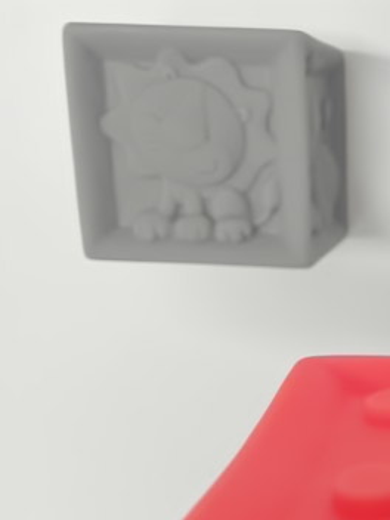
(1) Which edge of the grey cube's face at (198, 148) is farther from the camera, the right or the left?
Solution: Left.
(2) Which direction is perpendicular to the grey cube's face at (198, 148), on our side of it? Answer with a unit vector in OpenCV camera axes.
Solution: x=-0.39, y=0.15, z=-0.91
